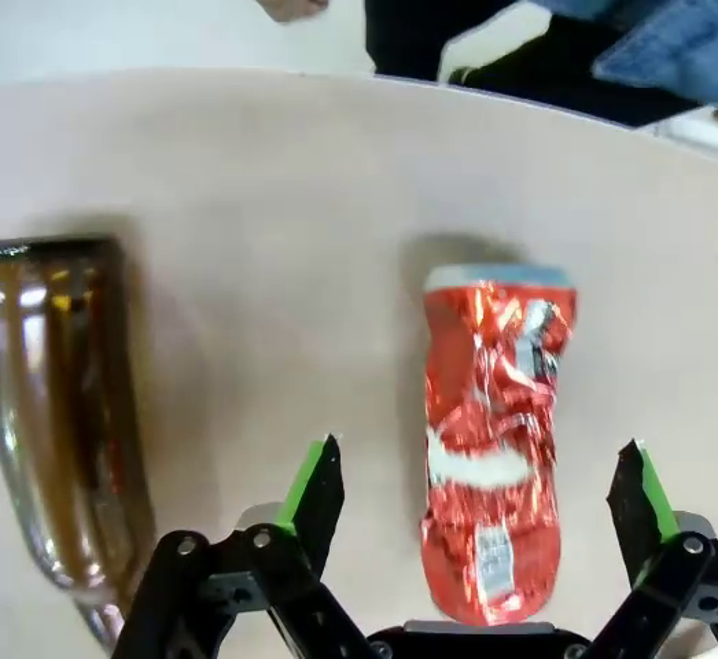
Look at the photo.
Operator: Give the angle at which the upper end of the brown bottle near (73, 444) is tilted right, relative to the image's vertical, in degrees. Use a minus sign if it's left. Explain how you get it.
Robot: Ends: upper (65, 237); lower (122, 646)
Result: -8
